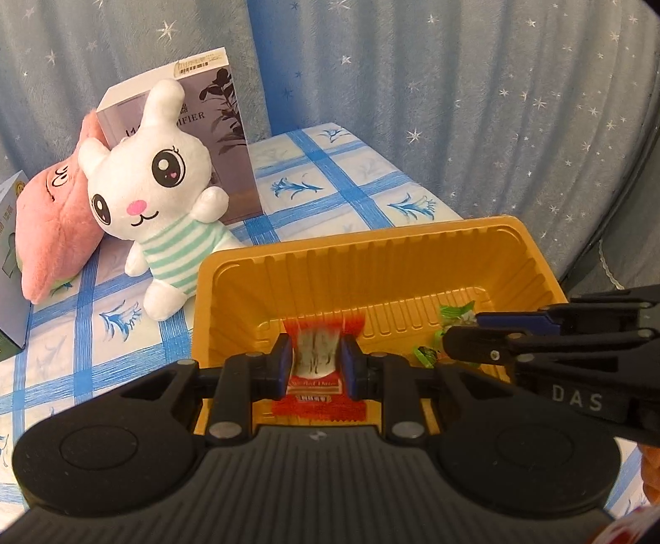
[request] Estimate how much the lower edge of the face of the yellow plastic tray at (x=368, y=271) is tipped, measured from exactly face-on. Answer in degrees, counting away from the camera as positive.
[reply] 39
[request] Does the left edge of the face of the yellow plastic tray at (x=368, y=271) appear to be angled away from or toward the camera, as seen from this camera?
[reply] toward
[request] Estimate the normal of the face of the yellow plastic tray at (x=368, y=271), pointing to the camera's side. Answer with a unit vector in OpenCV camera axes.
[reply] x=0.15, y=0.62, z=-0.77
